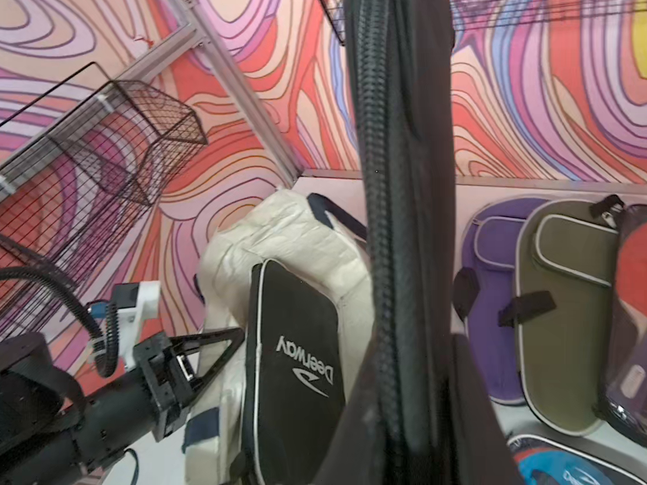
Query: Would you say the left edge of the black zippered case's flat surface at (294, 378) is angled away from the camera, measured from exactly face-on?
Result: No.
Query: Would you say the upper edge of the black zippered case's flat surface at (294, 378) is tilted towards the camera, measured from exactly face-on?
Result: No.
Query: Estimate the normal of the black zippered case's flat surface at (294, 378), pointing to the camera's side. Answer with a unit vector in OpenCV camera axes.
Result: x=0.71, y=-0.54, z=-0.45
